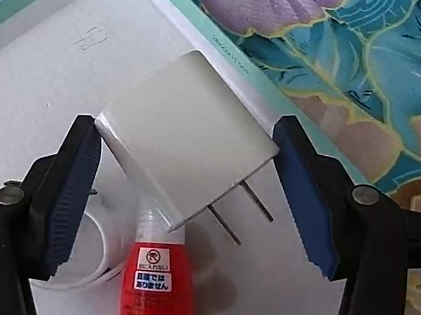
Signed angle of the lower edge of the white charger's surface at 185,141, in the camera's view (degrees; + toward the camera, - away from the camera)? 15
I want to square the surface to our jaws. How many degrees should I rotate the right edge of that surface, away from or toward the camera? Turn it away from the camera by 4°.
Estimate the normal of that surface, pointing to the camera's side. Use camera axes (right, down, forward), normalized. [0.01, -0.22, -0.98]
